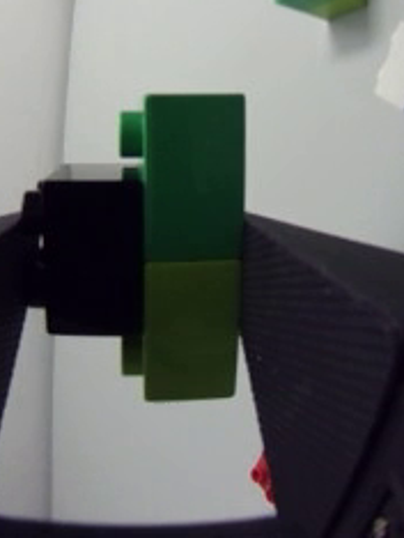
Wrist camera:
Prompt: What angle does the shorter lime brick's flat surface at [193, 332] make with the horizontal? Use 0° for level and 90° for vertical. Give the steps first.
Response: Normal (right, down, forward): (0.17, 0.31, -0.94)
Up: (-0.86, -0.02, -0.51)
Result: 71°

